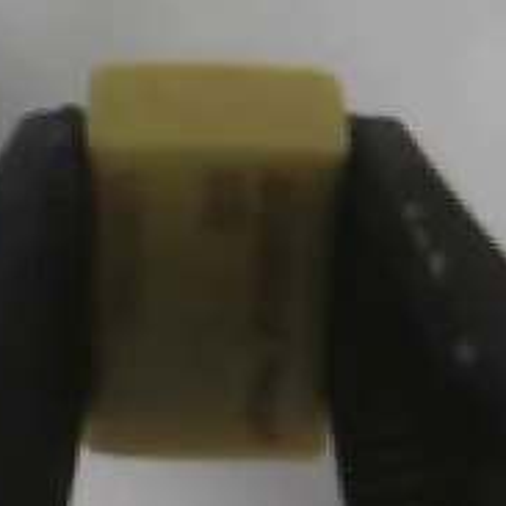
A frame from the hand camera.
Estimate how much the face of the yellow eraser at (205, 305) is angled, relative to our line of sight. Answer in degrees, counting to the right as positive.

0

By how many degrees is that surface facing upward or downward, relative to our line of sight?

40 degrees downward

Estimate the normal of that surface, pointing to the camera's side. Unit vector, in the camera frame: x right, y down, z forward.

[0.03, 0.62, -0.79]

